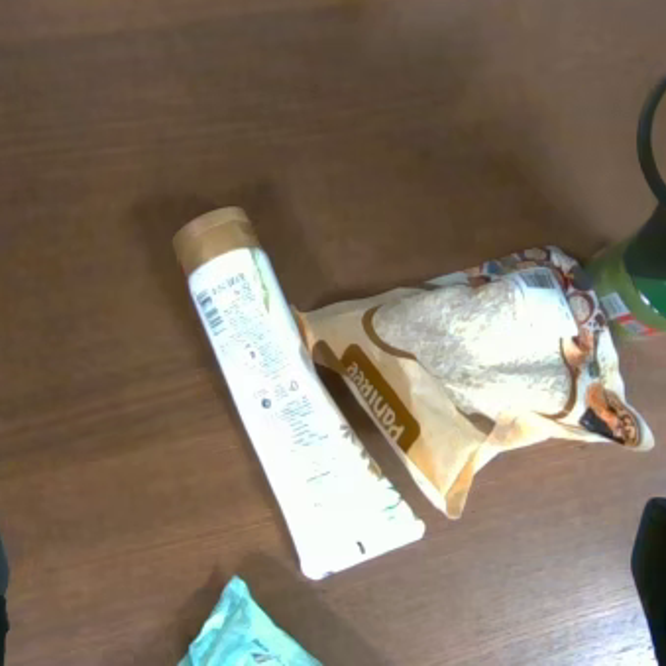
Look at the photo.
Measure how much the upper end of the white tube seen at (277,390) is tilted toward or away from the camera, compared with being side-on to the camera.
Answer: 4° away
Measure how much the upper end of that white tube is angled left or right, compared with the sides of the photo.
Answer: 24° left
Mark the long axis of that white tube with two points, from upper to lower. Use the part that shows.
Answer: (199,217) and (358,570)
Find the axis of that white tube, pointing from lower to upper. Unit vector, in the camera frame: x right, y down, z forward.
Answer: [-0.42, -0.90, 0.11]
